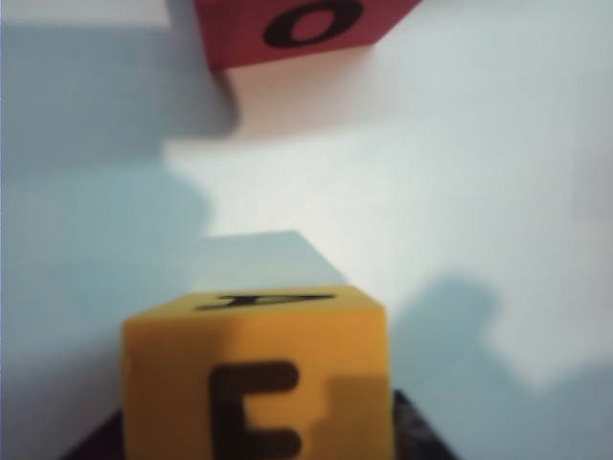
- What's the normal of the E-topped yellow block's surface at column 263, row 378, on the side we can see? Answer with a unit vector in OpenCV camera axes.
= (0.02, 0.00, -1.00)
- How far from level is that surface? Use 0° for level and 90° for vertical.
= 11 deg
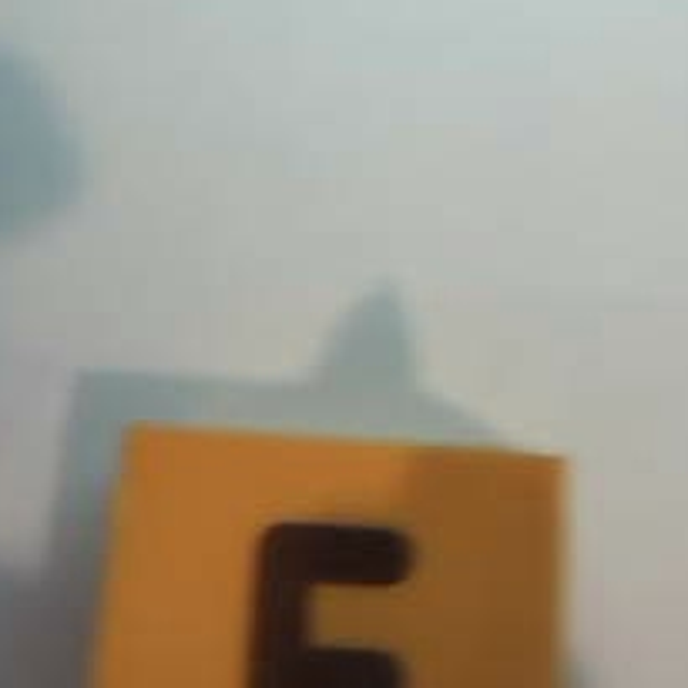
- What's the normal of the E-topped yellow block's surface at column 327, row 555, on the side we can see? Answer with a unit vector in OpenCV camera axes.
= (-0.03, -0.10, -0.99)
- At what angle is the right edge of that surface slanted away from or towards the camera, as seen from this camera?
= 2 deg towards the camera
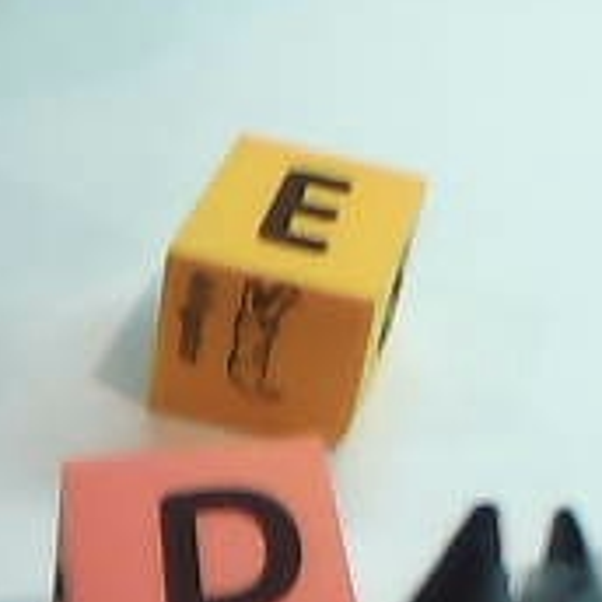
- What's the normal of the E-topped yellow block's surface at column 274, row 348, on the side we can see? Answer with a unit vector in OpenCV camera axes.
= (-0.28, 0.61, -0.74)
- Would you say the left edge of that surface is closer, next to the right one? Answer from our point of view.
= No
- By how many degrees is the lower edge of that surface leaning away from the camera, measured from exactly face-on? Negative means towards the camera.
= 41
